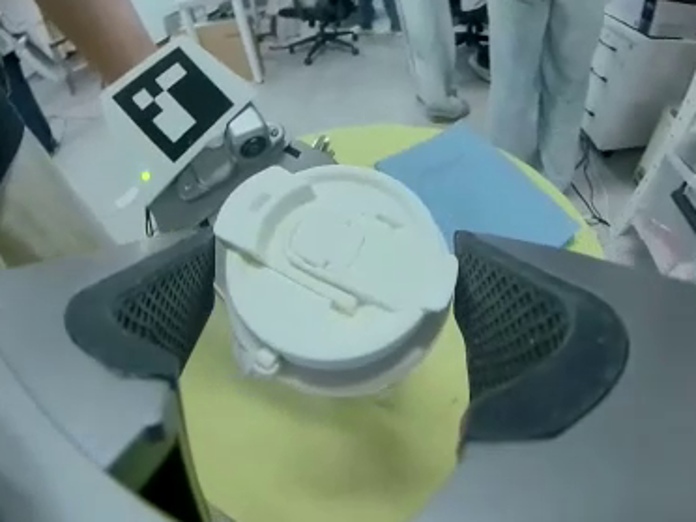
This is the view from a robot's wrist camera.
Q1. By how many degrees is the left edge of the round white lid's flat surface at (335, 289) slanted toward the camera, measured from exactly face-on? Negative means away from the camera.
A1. -3

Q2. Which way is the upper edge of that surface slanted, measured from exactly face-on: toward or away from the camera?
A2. Away

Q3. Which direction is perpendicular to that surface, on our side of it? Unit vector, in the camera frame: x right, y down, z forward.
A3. x=-0.02, y=-0.31, z=-0.95

